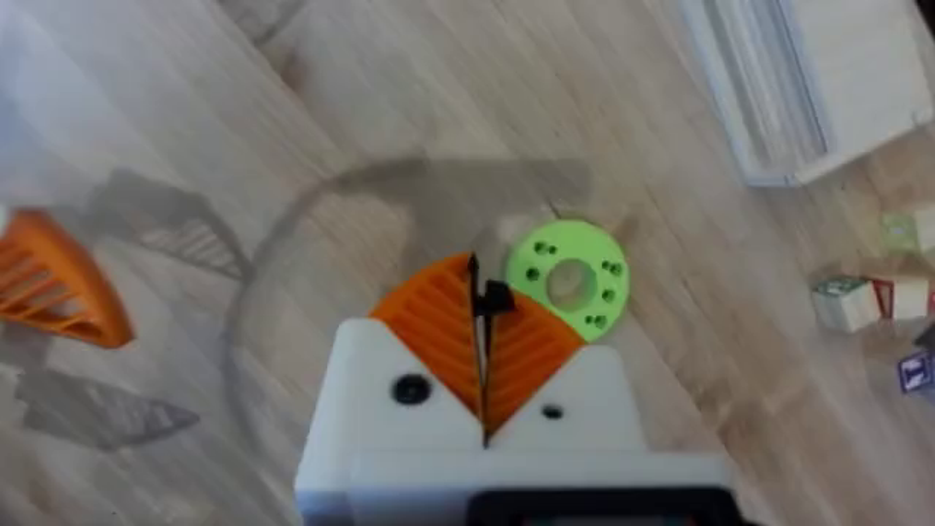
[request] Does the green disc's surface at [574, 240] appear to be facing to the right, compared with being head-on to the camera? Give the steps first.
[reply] Normal (right, down, forward): (0.14, 0.13, -0.98)
Result: yep
